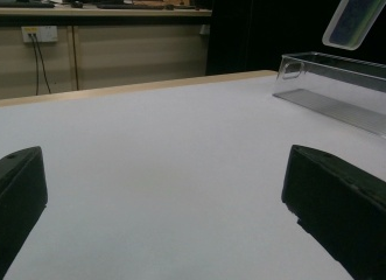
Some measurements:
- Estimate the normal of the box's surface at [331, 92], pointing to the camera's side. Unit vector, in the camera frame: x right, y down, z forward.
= (-0.78, 0.24, -0.57)
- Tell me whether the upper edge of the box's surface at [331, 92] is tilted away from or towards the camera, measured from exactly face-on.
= Towards
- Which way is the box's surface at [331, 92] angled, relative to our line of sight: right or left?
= Left
